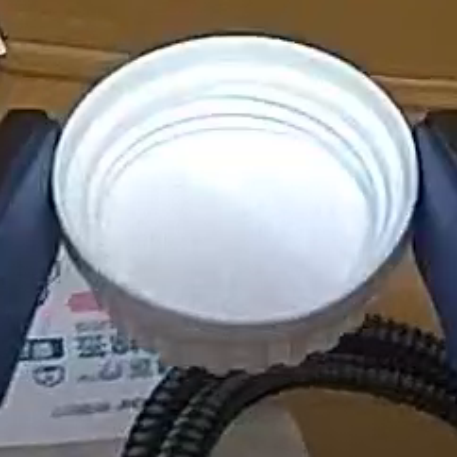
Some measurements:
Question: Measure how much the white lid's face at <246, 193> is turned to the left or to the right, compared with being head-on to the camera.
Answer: 0 deg

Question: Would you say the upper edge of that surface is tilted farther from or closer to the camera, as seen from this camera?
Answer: farther

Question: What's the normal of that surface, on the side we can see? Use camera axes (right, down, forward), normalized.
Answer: (-0.02, -0.45, -0.89)

